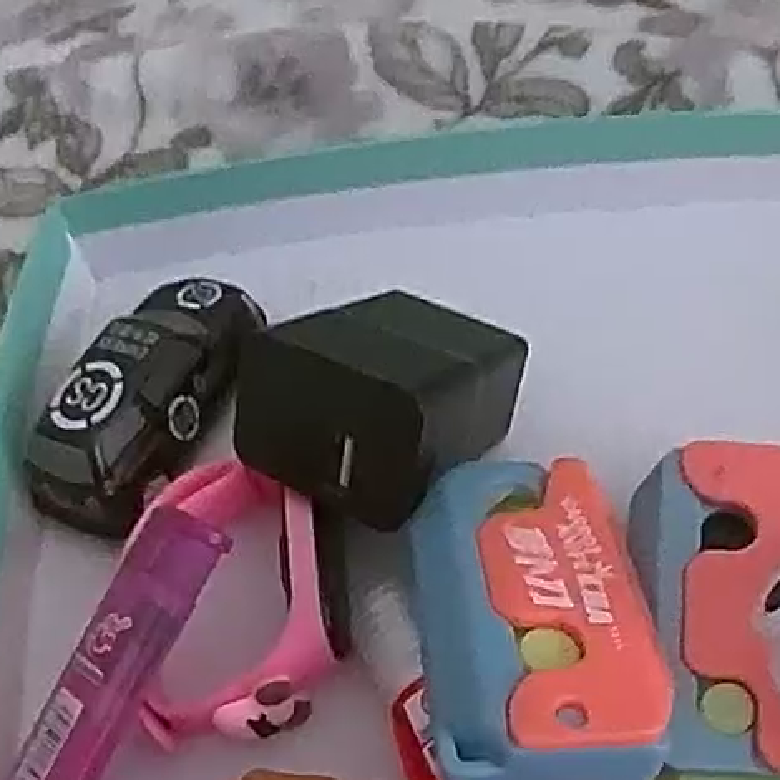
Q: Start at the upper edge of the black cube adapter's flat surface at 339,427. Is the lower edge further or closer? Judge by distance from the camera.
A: Further.
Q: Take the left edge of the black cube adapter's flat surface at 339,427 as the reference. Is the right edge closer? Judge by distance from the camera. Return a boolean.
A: True
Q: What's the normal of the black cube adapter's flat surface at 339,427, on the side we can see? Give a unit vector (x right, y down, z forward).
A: [-0.50, 0.28, -0.82]
